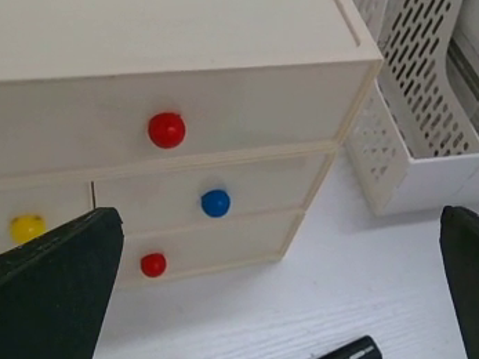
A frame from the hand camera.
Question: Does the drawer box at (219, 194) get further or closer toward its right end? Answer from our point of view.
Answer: further

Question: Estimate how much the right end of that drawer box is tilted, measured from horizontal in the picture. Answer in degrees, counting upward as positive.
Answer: 8

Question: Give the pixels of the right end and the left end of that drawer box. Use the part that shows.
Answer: (335, 178) and (96, 211)

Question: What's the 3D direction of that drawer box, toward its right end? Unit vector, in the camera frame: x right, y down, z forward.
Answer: [0.96, -0.12, 0.26]

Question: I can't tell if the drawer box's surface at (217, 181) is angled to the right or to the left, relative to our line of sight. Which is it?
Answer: right

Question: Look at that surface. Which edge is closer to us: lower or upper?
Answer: upper

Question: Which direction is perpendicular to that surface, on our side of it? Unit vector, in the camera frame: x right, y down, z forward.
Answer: [0.25, 0.82, -0.51]

